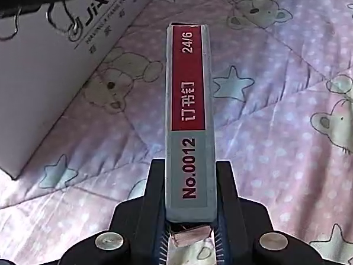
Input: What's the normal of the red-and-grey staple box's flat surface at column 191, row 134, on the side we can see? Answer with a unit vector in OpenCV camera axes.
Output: (-0.01, -0.41, -0.91)
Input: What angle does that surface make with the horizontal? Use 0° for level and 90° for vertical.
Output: 15 deg
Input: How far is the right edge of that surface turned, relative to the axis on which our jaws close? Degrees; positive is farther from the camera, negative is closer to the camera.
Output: 1
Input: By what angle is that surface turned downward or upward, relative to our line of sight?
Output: upward by 24 deg
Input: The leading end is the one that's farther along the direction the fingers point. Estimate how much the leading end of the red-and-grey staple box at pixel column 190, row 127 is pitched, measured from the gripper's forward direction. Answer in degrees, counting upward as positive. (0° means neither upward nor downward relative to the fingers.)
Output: 42
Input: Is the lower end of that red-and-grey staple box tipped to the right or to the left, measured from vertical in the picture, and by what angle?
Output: to the right by 1 deg
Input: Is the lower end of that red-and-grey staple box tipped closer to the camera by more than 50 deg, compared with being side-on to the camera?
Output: no
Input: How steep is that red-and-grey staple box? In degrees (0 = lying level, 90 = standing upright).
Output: 8 deg
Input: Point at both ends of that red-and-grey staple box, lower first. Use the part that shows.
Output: column 191, row 232 and column 188, row 23
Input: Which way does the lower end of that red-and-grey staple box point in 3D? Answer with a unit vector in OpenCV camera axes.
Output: (-0.01, 0.91, -0.40)
